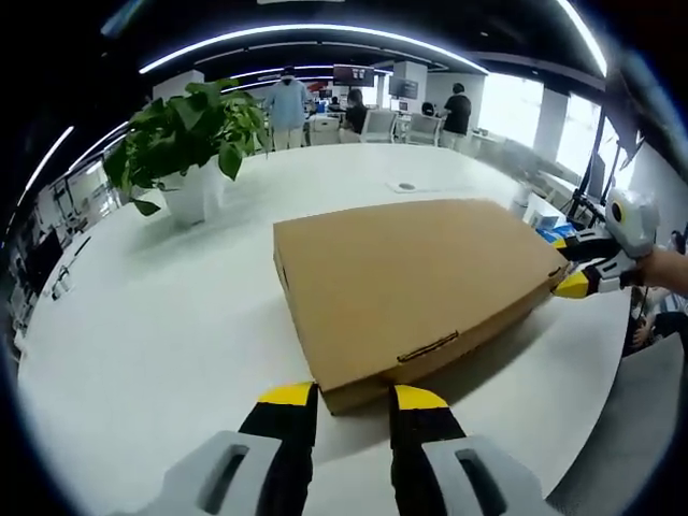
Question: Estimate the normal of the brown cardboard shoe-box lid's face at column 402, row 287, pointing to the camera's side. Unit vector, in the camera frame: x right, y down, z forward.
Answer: (0.00, -0.76, -0.65)

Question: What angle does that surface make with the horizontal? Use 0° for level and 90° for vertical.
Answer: 1 degree.

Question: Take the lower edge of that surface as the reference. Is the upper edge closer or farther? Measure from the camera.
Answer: Farther.

